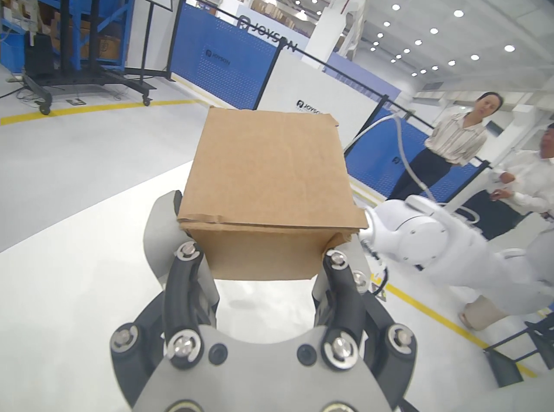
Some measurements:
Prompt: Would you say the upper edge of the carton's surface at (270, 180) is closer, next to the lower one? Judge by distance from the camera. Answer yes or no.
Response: no

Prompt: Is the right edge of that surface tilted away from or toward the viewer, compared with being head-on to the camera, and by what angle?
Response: 7° away

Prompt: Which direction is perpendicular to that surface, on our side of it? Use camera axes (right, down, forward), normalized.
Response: [0.12, -0.53, -0.84]

